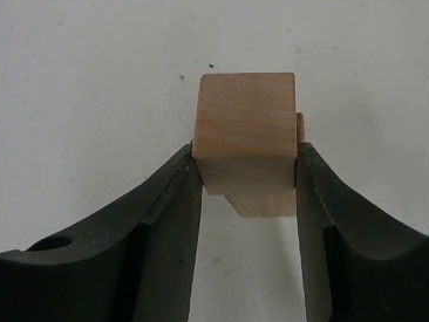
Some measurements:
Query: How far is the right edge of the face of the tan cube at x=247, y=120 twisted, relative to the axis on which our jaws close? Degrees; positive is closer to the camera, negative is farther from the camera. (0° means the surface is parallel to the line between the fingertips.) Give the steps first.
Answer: Normal (right, down, forward): (-0.18, -0.38, -0.91)
Line between the fingertips: (0.99, 0.00, -0.12)
Result: 4
